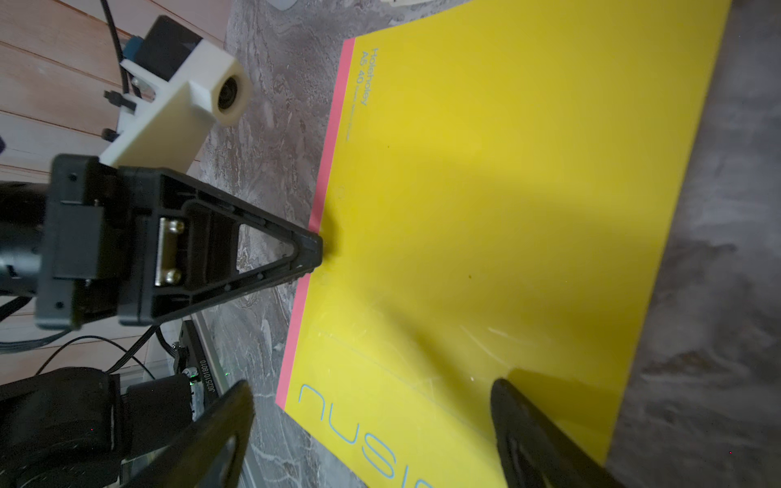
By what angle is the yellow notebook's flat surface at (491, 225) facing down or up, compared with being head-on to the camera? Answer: 6 degrees up
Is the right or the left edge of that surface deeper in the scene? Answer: Left
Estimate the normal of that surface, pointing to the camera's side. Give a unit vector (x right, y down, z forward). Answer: [-0.63, -0.06, -0.78]
